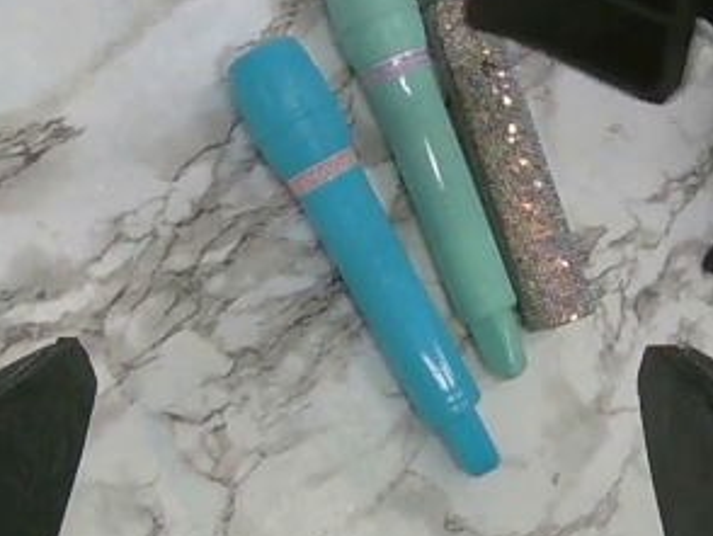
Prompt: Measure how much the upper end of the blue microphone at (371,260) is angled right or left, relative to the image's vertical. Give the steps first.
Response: Ends: upper (254,48); lower (487,472)
Result: 29 degrees left

